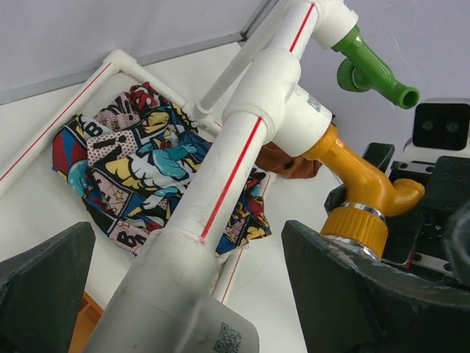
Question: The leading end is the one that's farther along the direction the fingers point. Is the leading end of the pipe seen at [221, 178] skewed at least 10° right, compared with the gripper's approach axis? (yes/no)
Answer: Yes.

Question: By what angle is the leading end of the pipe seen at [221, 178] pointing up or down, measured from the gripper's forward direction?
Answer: Up by 3°.

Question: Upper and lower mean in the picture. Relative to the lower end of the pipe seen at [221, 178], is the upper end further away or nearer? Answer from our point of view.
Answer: Further away.

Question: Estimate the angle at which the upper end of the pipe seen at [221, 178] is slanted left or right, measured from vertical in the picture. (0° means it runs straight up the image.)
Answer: Right by 28°.

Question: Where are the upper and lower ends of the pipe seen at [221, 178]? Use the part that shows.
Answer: [255, 115] and [188, 240]

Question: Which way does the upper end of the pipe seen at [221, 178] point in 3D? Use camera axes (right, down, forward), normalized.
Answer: [0.36, -0.71, 0.60]

